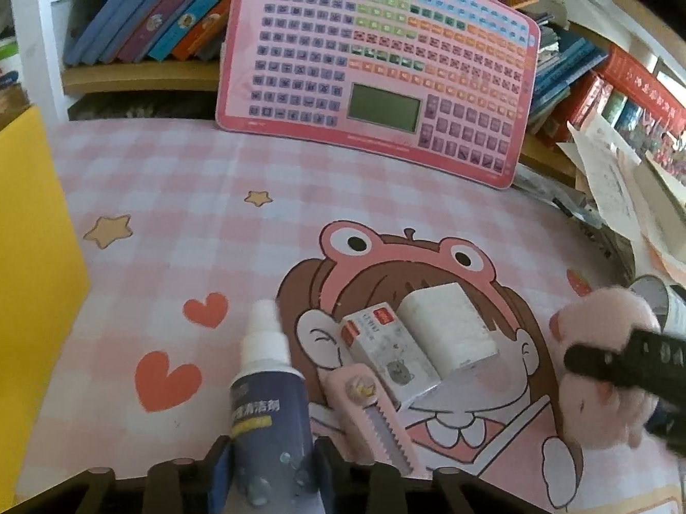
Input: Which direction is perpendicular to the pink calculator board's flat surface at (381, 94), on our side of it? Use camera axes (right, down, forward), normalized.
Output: x=0.12, y=0.34, z=-0.93
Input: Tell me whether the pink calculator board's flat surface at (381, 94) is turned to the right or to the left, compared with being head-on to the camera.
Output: to the right
